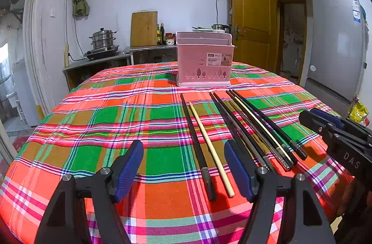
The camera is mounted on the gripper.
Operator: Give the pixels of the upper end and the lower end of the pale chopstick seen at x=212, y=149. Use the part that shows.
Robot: x=189, y=102 and x=233, y=196
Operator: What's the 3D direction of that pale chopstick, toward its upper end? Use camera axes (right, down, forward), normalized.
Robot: [-0.19, -0.57, 0.80]
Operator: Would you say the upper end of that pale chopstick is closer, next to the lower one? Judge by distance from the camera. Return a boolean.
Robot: False
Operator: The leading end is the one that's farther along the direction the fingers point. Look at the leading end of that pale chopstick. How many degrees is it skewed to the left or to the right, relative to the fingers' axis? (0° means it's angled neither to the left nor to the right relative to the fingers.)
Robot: To the left by 10 degrees
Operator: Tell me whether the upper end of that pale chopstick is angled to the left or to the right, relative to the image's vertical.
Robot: To the left
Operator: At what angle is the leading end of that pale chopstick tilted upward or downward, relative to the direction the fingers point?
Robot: Upward by 13 degrees
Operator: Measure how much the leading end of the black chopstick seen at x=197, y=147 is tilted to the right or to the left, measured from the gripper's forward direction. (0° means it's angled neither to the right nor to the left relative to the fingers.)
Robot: To the left by 8 degrees
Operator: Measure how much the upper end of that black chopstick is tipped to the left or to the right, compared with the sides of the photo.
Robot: To the left by 17 degrees
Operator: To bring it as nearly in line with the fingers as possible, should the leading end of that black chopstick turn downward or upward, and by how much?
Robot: Turn it downward by 12 degrees
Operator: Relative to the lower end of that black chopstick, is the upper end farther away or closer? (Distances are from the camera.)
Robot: Farther away
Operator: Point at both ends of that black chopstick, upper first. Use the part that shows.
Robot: x=180, y=93 and x=213, y=200
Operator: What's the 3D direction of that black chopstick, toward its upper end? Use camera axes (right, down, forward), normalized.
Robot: [-0.15, -0.56, 0.81]
